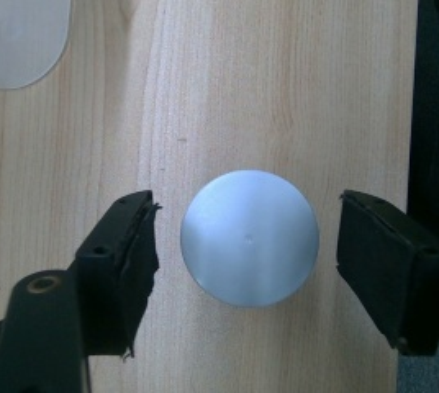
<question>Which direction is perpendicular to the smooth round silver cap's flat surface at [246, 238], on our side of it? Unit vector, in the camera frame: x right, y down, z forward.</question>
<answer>x=-0.05, y=-0.05, z=-1.00</answer>
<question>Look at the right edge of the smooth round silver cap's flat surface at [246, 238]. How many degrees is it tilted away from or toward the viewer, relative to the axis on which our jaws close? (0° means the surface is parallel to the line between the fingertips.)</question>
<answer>Toward by 5°</answer>
